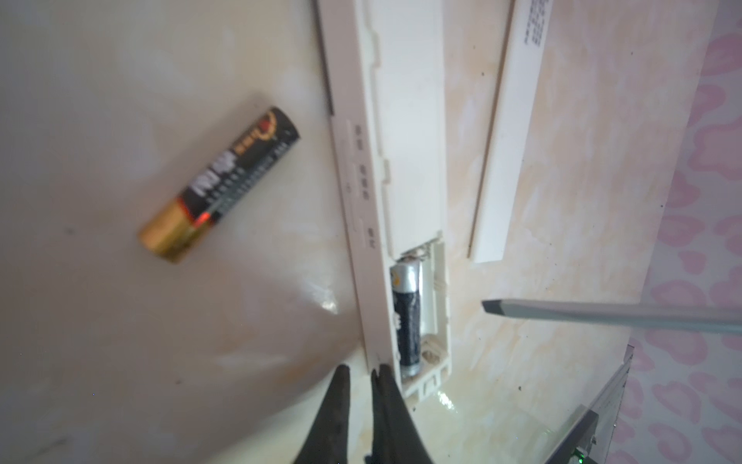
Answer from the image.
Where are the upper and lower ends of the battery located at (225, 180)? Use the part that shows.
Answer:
(288, 117) and (153, 252)
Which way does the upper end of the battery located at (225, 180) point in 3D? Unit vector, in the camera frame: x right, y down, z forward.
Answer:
[0.62, -0.74, 0.25]
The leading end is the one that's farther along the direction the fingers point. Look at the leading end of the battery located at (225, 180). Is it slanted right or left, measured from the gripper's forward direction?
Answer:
right
